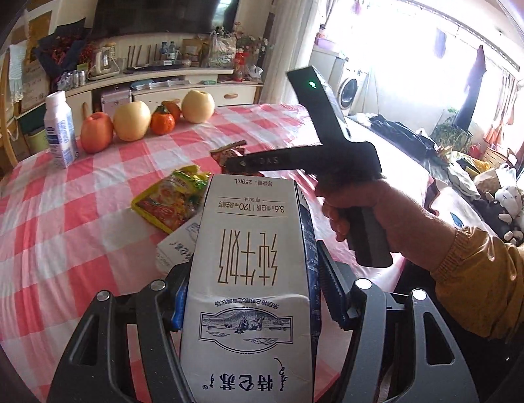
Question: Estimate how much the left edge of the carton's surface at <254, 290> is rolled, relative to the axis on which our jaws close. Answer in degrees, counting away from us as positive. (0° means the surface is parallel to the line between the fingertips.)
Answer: -3

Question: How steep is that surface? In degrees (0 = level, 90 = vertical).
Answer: 12 deg

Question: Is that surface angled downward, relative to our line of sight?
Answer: nope

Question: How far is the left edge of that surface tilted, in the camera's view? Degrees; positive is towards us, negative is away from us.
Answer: 2

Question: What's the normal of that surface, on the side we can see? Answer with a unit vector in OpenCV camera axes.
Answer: (0.06, -0.63, -0.77)

